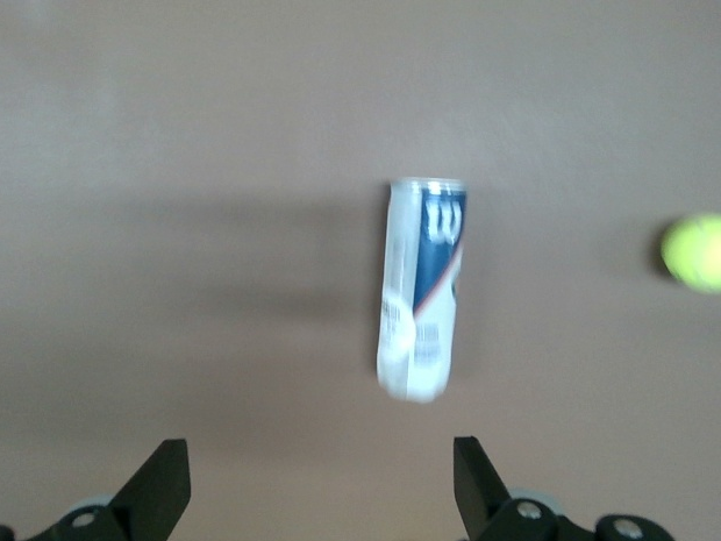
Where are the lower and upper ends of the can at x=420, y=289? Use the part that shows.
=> x=409, y=400 and x=431, y=178
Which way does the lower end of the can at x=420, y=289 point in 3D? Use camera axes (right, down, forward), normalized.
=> (-0.07, 0.98, 0.20)
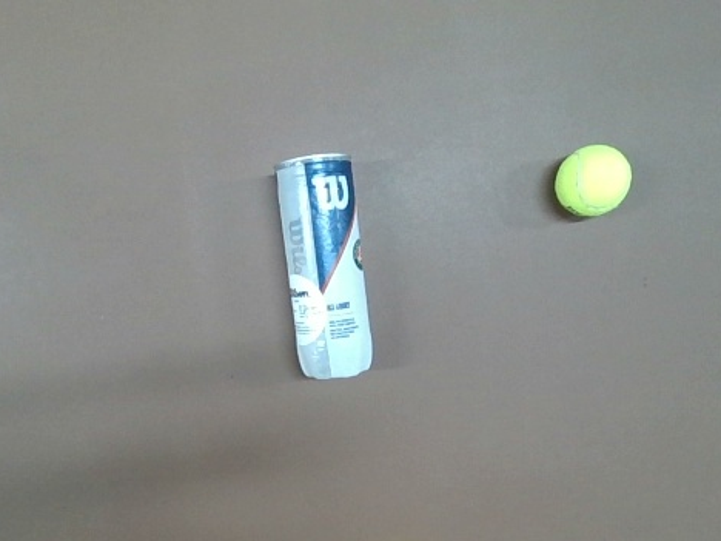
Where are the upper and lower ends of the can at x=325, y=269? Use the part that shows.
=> x=314, y=155 and x=336, y=377
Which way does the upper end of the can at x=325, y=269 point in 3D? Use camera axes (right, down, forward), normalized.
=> (-0.10, -0.99, -0.03)
